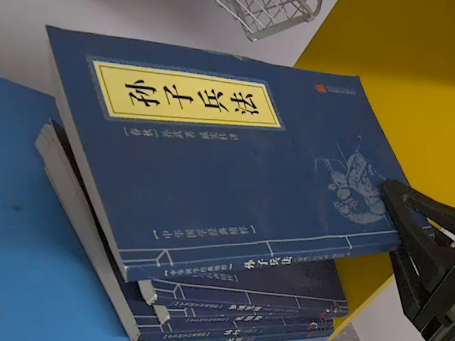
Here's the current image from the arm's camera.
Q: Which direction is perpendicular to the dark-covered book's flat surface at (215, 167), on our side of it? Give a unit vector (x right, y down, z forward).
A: (0.20, -0.65, -0.73)
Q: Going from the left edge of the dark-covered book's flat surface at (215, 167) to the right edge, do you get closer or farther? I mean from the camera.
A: farther
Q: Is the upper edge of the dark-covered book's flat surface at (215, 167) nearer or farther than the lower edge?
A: farther
